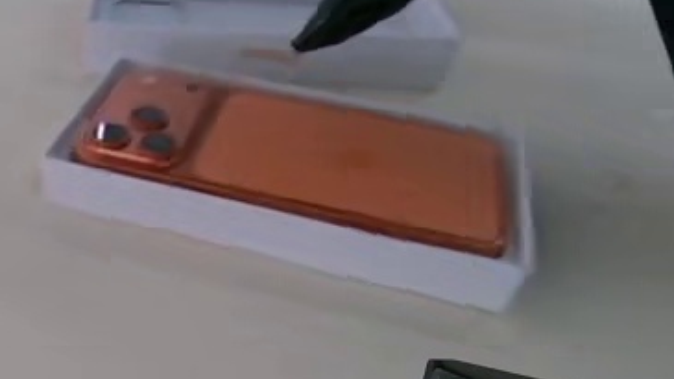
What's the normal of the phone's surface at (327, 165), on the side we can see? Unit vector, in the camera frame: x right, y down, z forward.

x=0.22, y=-0.80, z=-0.55

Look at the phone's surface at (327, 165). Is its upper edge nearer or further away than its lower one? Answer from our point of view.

Further away.

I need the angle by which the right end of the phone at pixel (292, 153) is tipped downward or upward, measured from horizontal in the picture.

Downward by 14 degrees.

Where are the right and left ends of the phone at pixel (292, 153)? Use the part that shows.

(520, 210) and (85, 102)

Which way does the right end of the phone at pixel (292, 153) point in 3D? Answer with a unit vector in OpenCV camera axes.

x=0.96, y=0.28, z=-0.01

